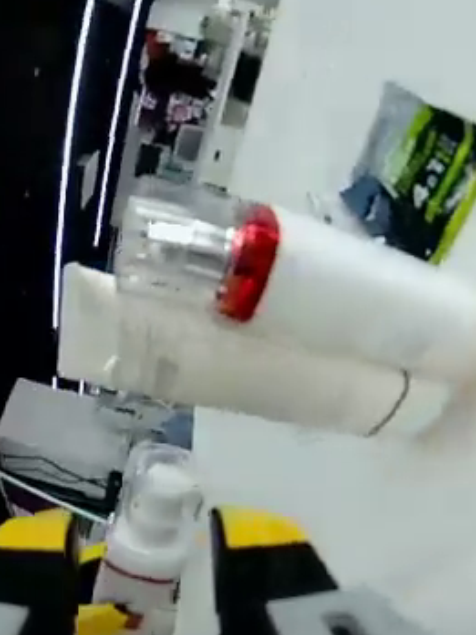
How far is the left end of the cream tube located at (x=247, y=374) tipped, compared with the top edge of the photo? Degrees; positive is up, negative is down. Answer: 14
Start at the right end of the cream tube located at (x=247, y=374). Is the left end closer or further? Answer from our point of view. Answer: closer
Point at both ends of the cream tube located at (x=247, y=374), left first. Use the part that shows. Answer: (x=49, y=325) and (x=442, y=420)
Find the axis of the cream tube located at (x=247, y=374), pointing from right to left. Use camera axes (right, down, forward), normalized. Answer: [-0.95, -0.25, -0.17]
